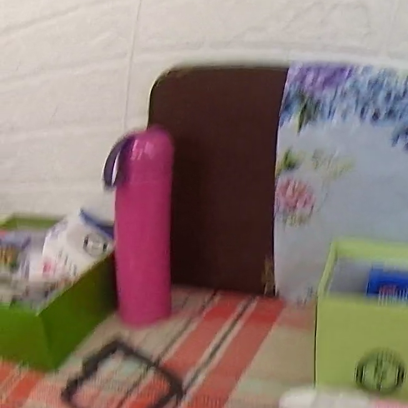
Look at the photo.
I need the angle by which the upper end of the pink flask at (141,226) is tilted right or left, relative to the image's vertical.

0°

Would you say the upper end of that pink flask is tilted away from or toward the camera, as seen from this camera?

toward

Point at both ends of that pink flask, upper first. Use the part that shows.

(147,126) and (145,325)

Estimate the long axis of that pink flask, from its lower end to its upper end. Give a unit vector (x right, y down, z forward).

(0.02, -0.98, -0.17)

